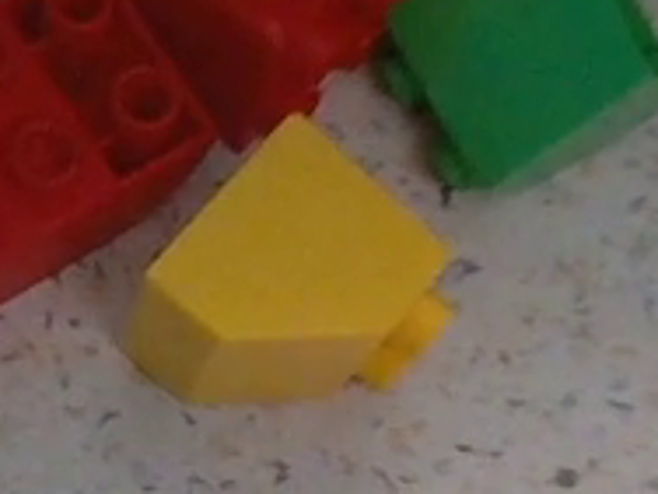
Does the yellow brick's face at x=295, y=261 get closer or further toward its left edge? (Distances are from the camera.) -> closer
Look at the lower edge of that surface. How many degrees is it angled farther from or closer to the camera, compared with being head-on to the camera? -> 21 degrees closer
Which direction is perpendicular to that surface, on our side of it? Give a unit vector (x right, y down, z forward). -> (0.24, -0.35, -0.91)
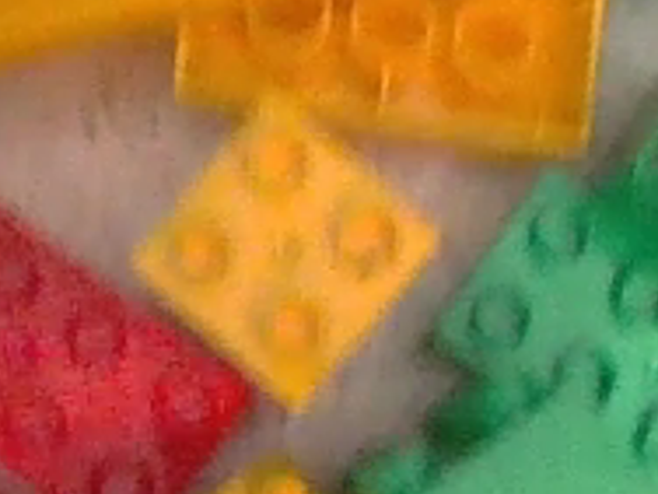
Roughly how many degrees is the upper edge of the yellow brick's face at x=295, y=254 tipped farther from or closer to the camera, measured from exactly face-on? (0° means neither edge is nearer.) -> 8 degrees farther
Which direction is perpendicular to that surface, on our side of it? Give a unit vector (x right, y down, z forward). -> (0.04, -0.14, -0.99)
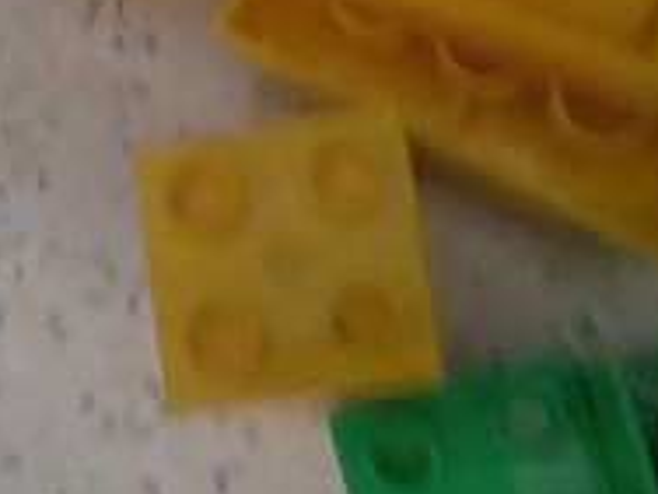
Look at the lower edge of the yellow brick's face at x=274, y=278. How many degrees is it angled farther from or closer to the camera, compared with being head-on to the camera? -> 4 degrees closer
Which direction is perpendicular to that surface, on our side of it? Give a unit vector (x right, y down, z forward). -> (-0.04, -0.10, -0.99)
